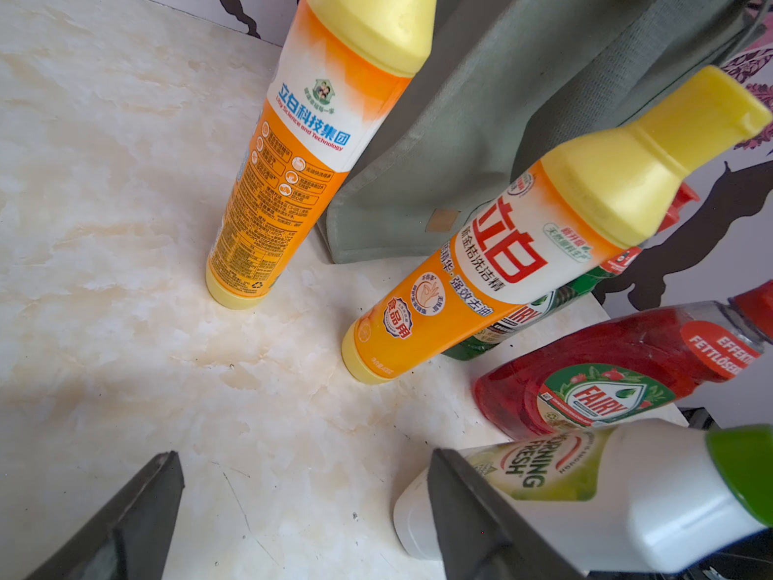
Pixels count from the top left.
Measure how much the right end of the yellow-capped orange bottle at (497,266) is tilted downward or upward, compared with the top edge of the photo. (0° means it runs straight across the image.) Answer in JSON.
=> {"direction": "up", "degrees": 34}
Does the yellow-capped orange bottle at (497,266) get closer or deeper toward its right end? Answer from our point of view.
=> closer
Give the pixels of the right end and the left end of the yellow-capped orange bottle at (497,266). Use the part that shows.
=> (750,93) and (347,367)
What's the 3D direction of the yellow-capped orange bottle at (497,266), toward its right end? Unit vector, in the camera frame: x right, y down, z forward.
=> [0.63, -0.51, -0.58]
